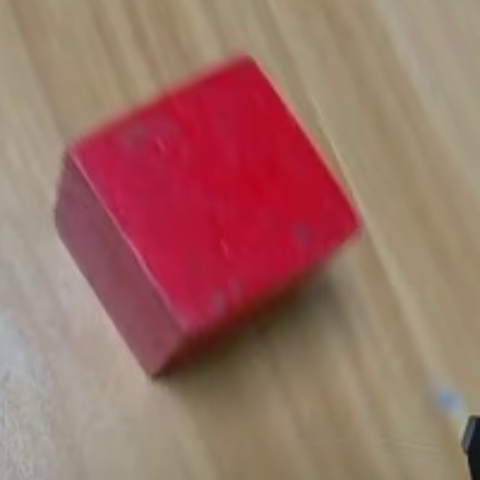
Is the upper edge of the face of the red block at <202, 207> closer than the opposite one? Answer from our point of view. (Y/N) N
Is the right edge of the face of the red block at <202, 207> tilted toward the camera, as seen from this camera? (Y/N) N
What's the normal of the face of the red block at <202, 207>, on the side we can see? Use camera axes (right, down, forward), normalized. x=0.22, y=-0.36, z=-0.91
